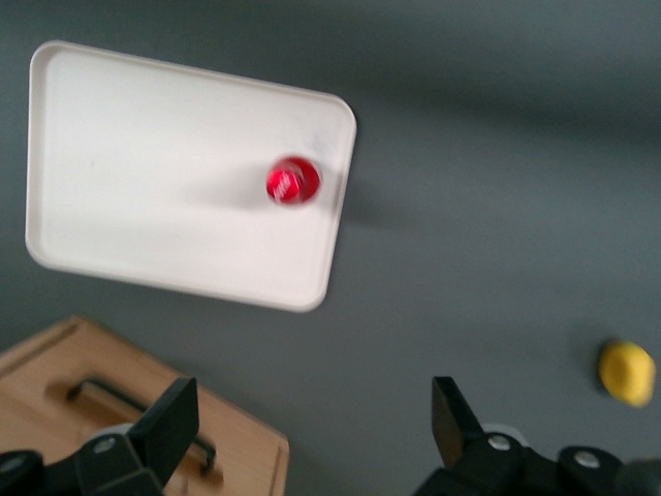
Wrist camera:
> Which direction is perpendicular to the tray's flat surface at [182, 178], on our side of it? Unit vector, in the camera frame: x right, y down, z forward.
x=0.01, y=0.21, z=-0.98
